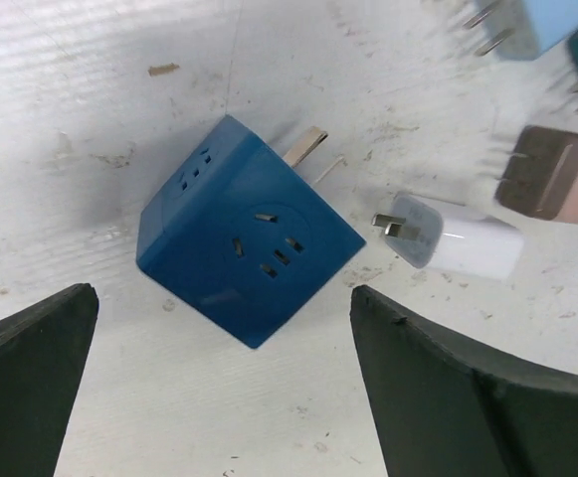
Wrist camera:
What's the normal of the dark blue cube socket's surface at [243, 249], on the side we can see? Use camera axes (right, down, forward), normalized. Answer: (0.26, 0.35, -0.90)
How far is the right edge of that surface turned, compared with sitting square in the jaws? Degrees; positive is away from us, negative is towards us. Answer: 9
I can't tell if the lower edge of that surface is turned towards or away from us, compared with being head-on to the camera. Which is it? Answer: Away.
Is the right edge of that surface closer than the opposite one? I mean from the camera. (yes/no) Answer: No.
